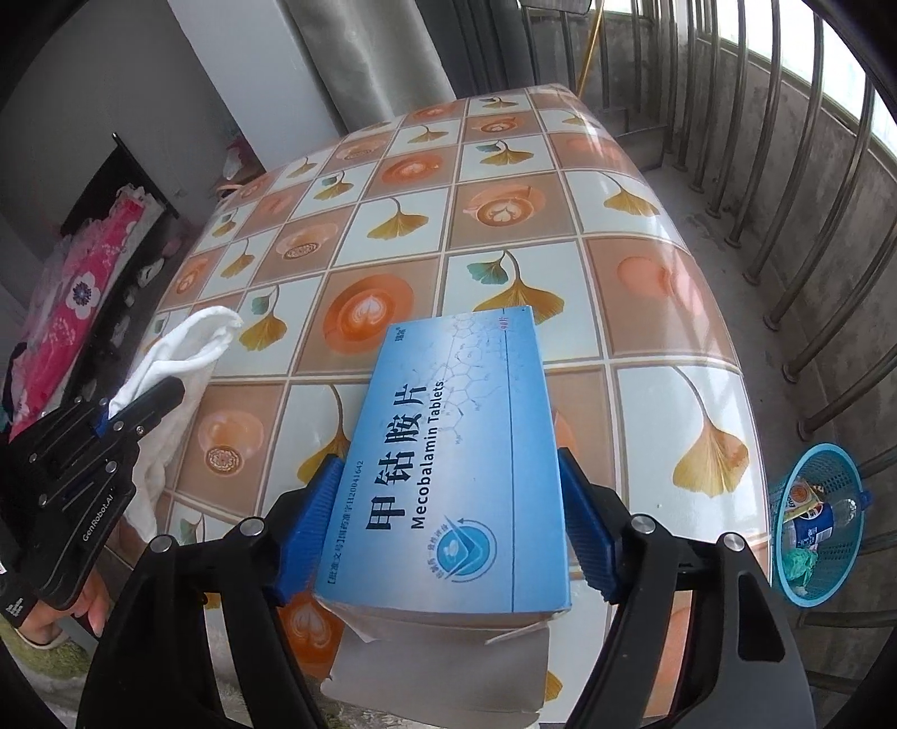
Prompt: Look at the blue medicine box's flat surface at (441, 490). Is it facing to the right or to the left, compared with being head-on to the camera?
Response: to the left

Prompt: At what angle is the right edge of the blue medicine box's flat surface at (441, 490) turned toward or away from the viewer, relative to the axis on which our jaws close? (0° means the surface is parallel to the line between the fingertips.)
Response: toward the viewer by 13 degrees

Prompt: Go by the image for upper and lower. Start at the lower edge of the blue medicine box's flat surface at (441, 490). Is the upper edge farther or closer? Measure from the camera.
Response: farther

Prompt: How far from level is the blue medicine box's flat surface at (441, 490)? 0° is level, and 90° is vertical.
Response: 18 degrees

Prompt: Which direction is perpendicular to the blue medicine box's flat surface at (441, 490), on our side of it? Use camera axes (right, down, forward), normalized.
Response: [-0.21, -0.74, -0.64]

